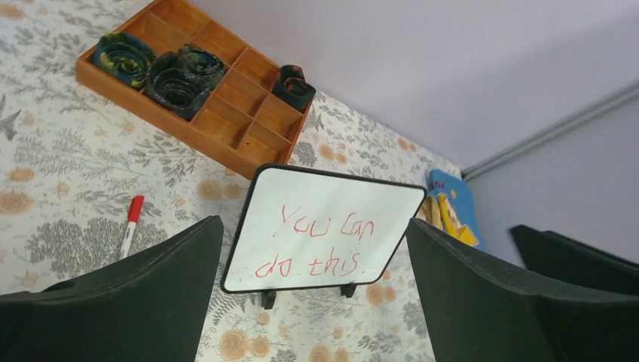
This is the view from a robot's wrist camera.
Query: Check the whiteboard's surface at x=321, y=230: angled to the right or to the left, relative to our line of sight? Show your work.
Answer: Normal (right, down, forward): (0.41, 0.49, -0.77)
Result: right
